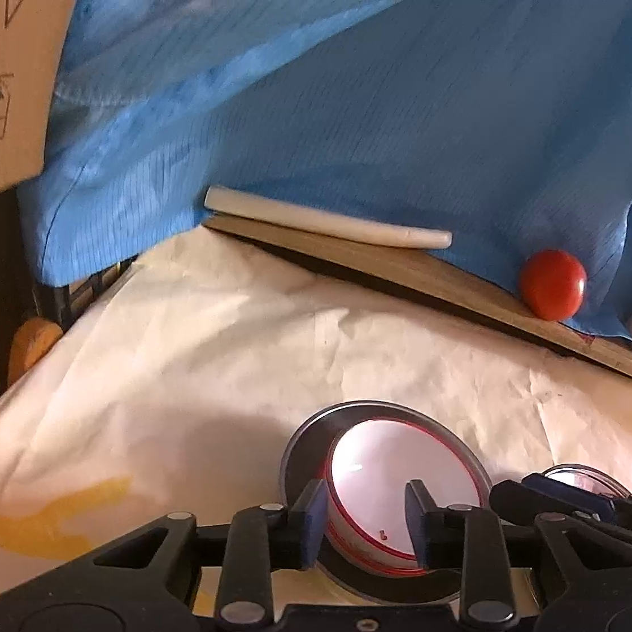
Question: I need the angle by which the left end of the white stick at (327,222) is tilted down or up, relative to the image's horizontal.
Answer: Up by 11 degrees

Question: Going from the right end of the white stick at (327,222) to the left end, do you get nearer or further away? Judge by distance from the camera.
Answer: Nearer

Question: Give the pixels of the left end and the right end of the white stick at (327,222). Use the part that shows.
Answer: (204,202) and (448,251)

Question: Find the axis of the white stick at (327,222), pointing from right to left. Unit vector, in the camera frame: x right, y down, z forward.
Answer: (-0.97, -0.15, -0.20)

